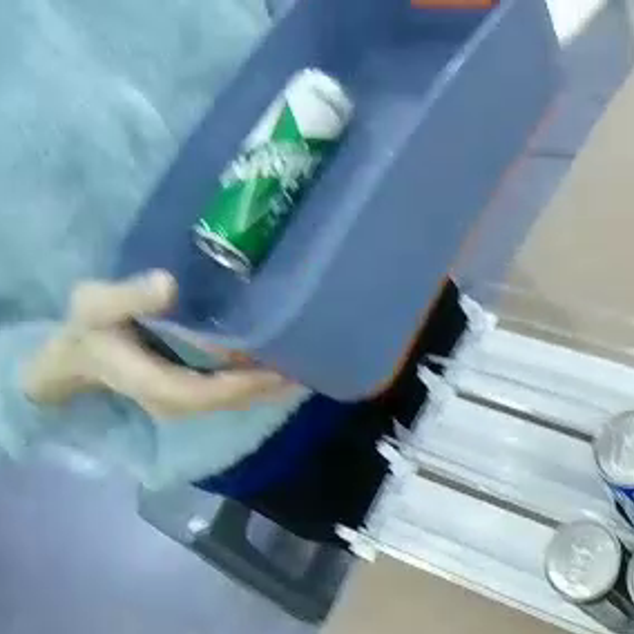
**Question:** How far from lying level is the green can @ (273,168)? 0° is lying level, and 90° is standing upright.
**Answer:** 6 deg

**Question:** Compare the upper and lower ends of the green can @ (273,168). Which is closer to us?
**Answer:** the lower end

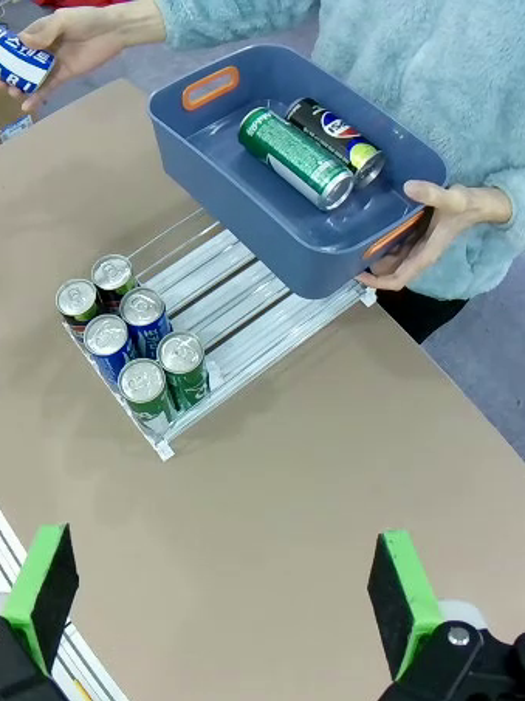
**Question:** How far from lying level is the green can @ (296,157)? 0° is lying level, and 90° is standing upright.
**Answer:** 2 deg

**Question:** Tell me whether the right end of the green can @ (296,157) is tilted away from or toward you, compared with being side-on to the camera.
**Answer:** toward me

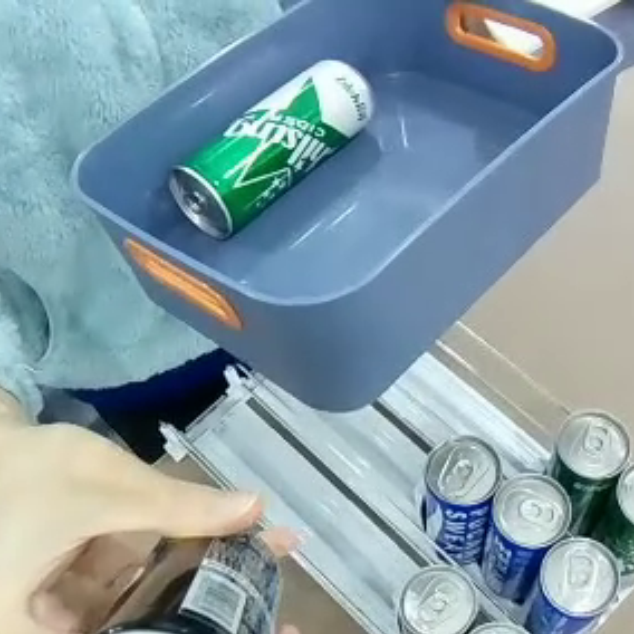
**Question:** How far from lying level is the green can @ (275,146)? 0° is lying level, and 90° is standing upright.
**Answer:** 0 deg

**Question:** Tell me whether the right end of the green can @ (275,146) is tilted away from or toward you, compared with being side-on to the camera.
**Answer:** away from me

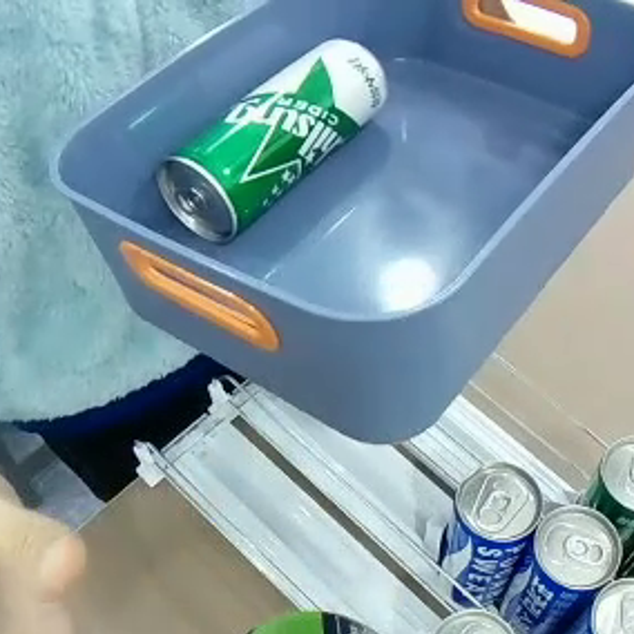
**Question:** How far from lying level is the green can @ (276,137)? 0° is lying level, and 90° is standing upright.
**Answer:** 2 deg

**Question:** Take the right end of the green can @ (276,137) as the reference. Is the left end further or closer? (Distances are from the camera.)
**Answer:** closer

